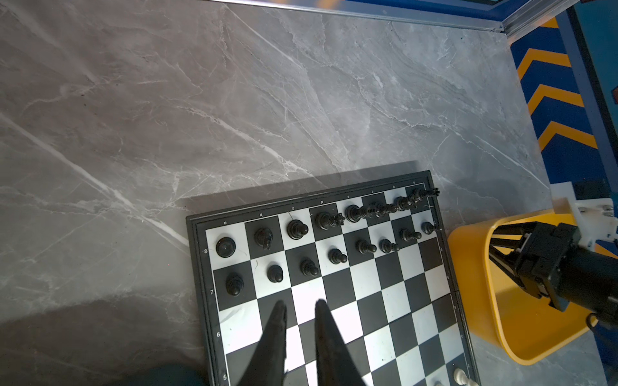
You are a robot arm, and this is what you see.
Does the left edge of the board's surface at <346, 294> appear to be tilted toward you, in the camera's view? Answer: yes
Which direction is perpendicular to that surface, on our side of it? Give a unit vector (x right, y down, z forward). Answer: (0.36, -0.14, -0.92)
